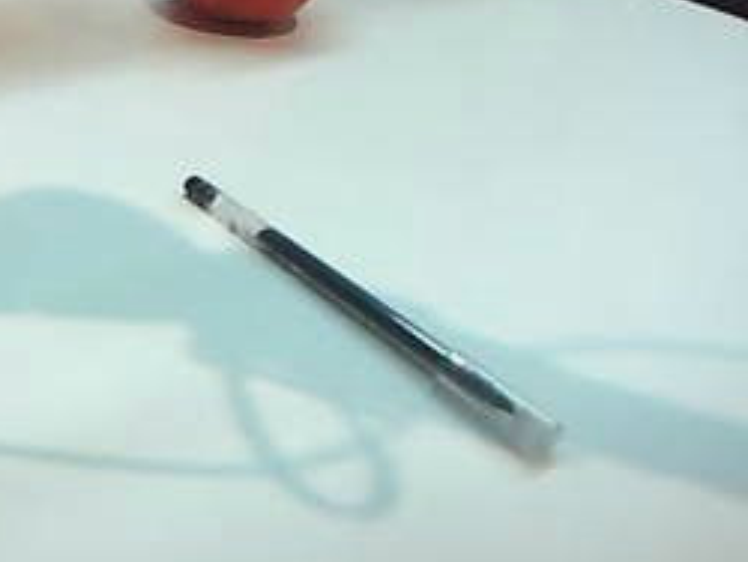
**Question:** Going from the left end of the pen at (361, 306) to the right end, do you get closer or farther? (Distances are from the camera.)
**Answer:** closer

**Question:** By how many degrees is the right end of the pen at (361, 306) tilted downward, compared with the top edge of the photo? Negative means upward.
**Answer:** 36

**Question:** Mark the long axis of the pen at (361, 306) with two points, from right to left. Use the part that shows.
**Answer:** (555, 448) and (187, 179)

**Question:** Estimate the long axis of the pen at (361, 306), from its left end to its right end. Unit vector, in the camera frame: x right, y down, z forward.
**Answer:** x=0.69, y=0.52, z=-0.50

